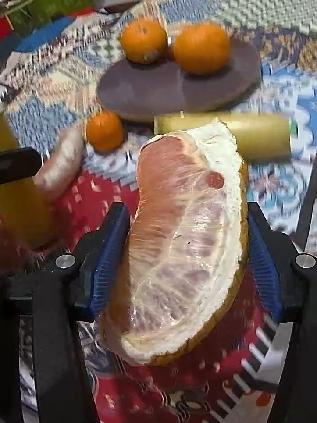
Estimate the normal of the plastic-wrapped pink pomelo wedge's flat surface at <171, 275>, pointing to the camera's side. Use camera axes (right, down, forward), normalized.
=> x=-0.29, y=-0.47, z=-0.84
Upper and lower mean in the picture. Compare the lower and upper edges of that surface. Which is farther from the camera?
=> Upper.
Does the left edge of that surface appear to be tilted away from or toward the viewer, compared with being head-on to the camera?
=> Away.
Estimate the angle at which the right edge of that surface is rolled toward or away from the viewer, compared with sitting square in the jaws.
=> 13 deg toward.
